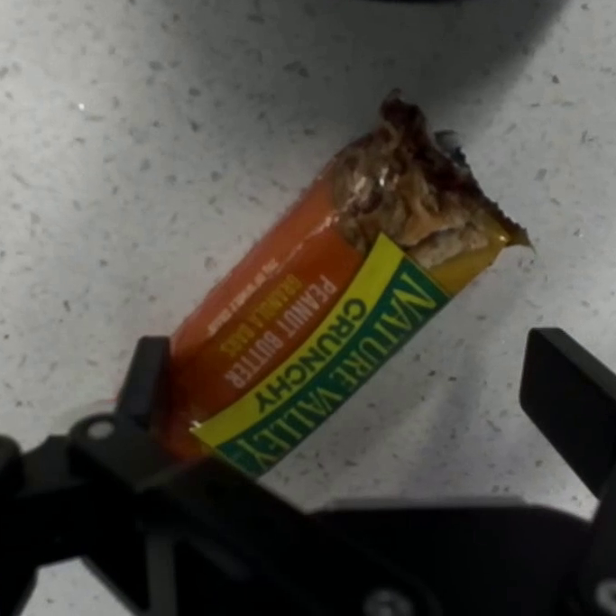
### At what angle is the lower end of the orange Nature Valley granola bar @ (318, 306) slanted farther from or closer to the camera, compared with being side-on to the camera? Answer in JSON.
{"direction": "farther", "degrees": 7}

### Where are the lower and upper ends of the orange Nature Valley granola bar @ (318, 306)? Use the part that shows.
(178, 456) and (465, 149)

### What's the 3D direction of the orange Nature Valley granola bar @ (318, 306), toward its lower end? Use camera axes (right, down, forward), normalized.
[-0.67, 0.73, 0.13]

